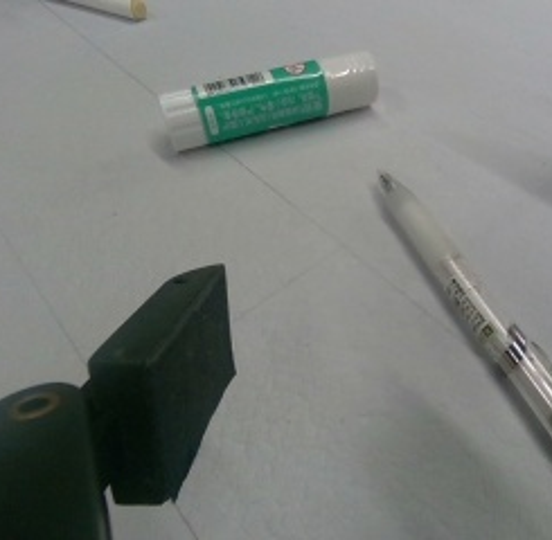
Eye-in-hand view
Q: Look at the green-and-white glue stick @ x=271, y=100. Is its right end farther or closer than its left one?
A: Farther
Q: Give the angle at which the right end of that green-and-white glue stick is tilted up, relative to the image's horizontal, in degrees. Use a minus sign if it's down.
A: 13
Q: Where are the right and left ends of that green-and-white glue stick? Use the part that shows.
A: x=377, y=76 and x=161, y=125
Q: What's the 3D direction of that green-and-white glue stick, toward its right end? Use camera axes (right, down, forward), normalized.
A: x=0.95, y=-0.30, z=0.11
